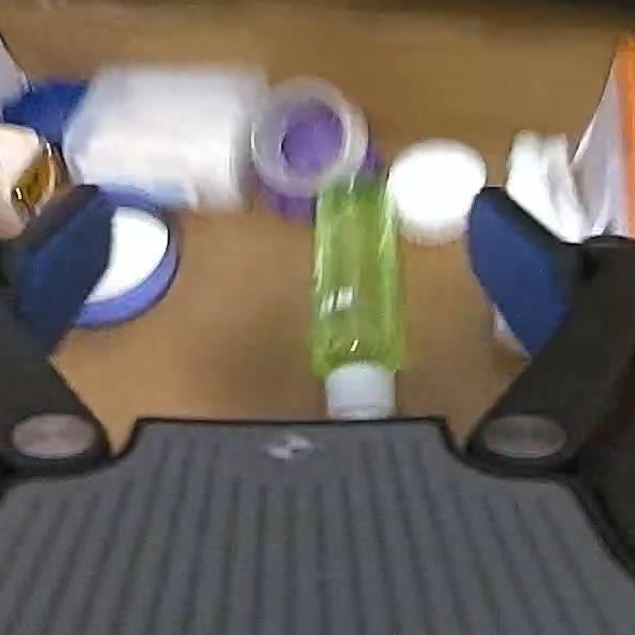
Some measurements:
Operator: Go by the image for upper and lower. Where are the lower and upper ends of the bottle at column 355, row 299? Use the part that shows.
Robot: column 351, row 419 and column 358, row 178
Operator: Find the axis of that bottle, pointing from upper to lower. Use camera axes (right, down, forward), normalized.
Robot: (-0.05, 0.80, -0.59)
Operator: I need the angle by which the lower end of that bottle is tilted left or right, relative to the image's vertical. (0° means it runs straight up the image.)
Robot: 2 deg left
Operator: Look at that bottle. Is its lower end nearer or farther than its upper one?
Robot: nearer
